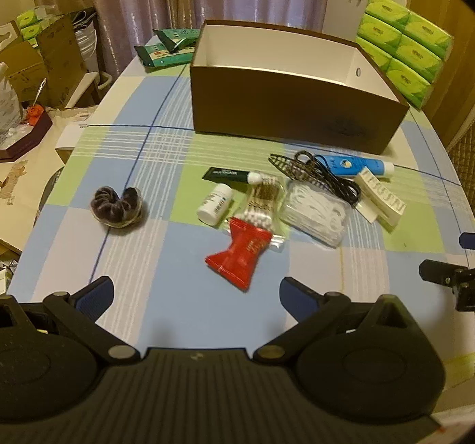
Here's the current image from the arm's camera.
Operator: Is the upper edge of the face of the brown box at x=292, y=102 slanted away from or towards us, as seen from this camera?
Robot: Towards.
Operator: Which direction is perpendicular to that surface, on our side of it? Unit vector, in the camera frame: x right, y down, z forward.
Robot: x=-0.04, y=0.88, z=-0.47
